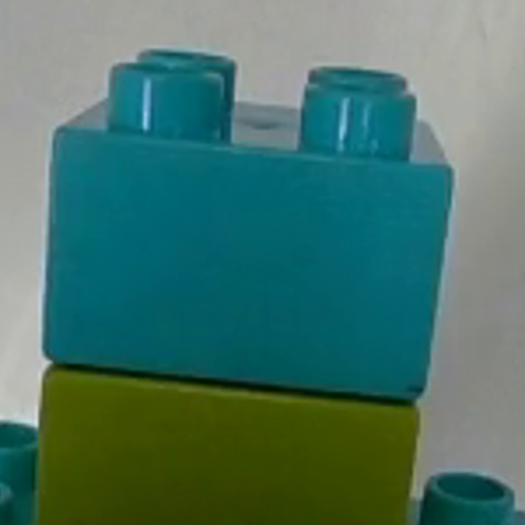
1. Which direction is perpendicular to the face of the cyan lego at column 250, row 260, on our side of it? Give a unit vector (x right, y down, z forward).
(-0.06, 0.11, -0.99)
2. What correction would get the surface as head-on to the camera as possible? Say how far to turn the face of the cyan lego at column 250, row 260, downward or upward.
turn it up by 6°
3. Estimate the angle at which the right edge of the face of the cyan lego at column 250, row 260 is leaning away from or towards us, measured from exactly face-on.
towards by 4°
